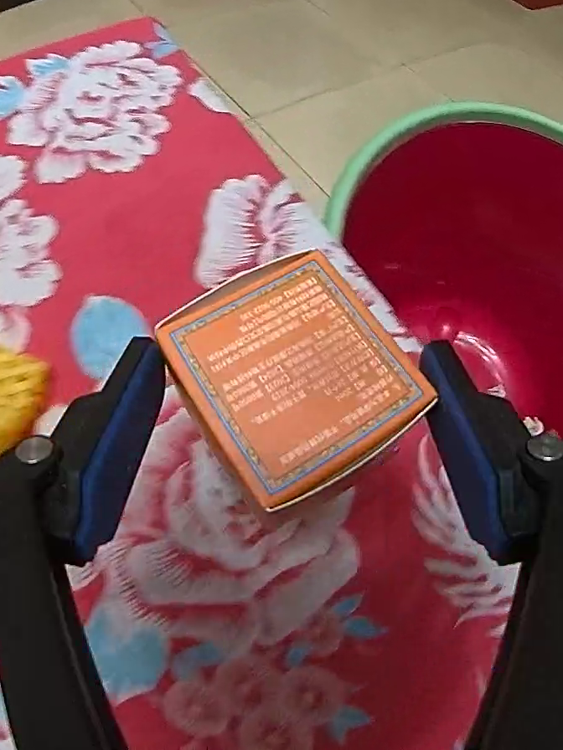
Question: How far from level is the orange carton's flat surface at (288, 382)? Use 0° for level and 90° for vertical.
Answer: 4°

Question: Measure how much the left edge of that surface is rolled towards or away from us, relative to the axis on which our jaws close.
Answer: Towards by 1°

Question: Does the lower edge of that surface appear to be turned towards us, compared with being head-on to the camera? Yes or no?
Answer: Yes

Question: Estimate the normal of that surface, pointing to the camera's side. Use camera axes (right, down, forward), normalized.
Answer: [0.01, -0.37, -0.93]

